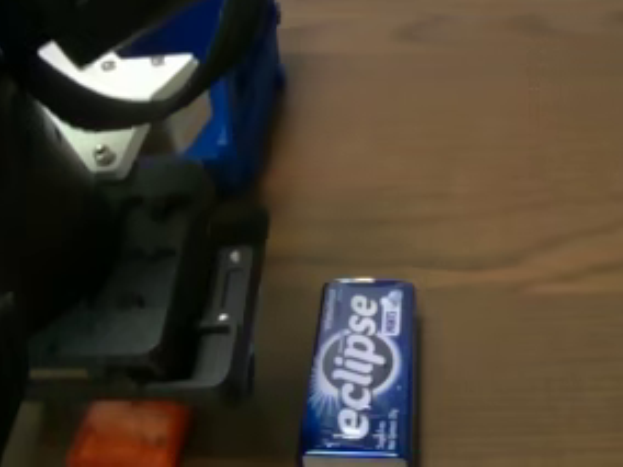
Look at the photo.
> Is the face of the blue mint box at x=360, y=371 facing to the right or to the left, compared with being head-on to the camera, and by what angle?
5 degrees left
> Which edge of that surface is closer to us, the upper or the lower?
lower
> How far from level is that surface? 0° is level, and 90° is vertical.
1 degree
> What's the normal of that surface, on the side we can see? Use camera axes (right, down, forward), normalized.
x=-0.11, y=-0.72, z=-0.68
